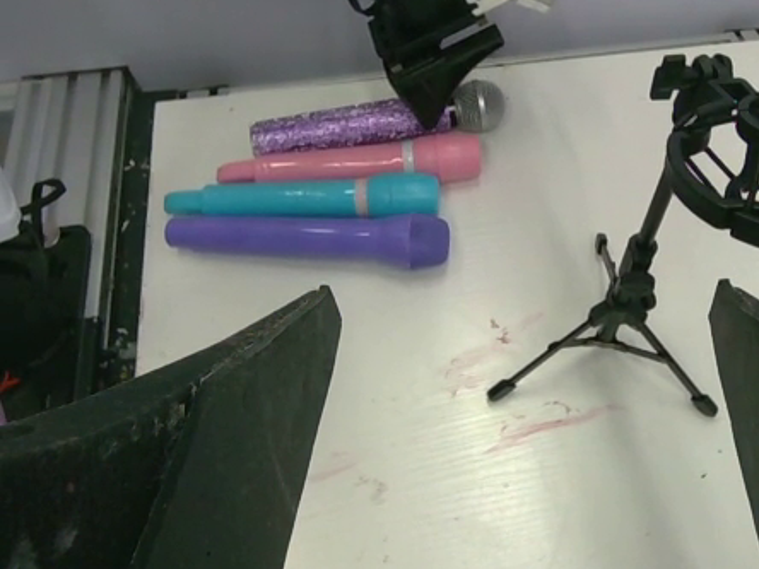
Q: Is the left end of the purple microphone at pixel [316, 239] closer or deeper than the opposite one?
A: Deeper.
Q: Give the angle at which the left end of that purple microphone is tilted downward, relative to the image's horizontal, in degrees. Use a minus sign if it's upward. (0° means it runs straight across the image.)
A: -2
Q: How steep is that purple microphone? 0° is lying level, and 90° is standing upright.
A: 4 degrees.
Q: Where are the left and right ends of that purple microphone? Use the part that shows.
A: [166, 233] and [449, 244]
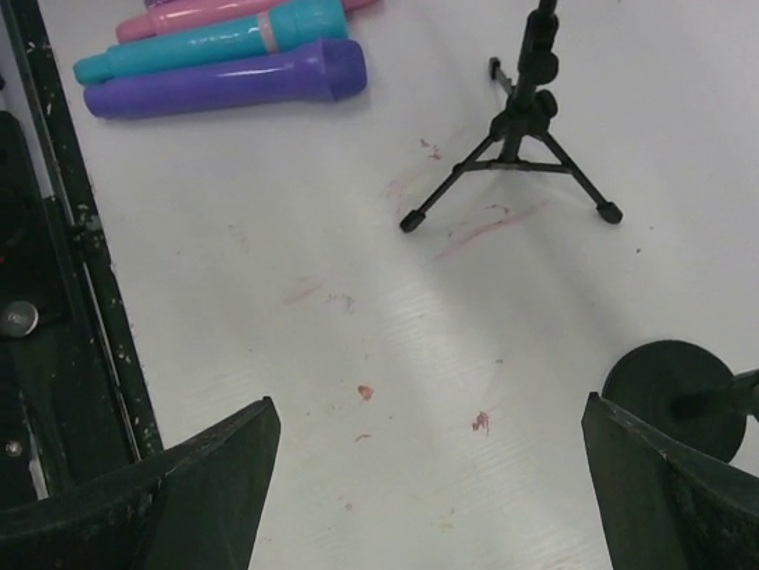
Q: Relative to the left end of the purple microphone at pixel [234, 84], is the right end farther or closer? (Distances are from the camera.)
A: Closer.
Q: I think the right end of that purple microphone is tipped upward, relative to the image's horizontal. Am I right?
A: Yes.
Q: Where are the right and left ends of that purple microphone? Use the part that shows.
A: [365, 65] and [86, 105]
